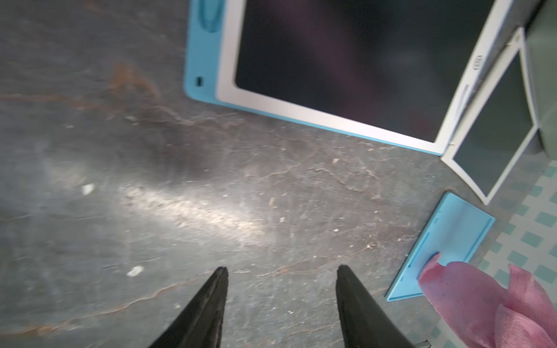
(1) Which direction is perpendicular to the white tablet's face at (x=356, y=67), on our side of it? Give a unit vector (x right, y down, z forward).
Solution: (0.41, 0.37, -0.84)
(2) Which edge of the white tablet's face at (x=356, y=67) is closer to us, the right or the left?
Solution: The left edge
